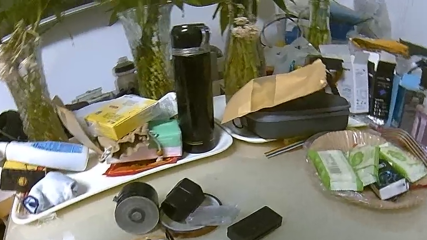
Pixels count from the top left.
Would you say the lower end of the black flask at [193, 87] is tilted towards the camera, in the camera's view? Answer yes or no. No
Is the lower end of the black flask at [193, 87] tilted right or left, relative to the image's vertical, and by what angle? Right by 5°
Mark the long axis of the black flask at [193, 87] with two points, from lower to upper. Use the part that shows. [199, 153] and [188, 23]
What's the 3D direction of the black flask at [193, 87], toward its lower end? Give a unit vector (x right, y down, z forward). [0.06, 0.93, 0.36]
